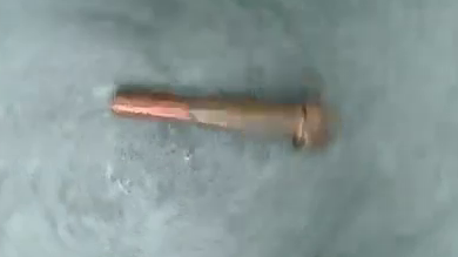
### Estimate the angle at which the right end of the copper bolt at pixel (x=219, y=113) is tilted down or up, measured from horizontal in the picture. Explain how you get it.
Ends: right (x=331, y=126); left (x=112, y=101)
Result: Down by 7°.

